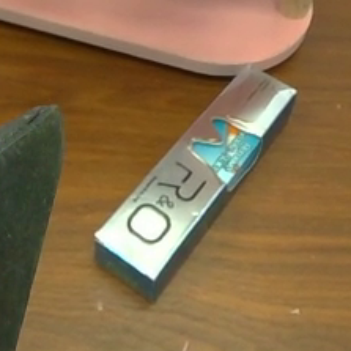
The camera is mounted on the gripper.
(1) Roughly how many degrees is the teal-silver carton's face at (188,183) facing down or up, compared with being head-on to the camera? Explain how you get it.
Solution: Normal (right, down, forward): (0.09, -0.49, -0.87)
Result: 29° up
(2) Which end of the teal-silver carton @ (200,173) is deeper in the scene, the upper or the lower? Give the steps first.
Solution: Ends: upper (278,75); lower (117,278)
Axis, lower to upper (right, down, forward): (0.57, -0.69, 0.45)
Result: Upper
